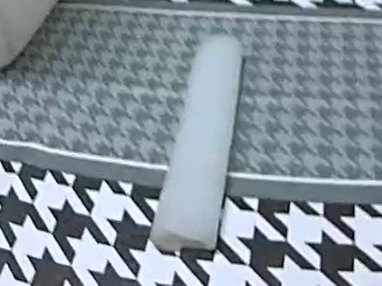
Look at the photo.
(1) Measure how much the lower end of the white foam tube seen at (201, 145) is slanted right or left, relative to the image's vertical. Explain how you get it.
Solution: Ends: lower (178, 254); upper (223, 35)
Result: Left by 11 degrees
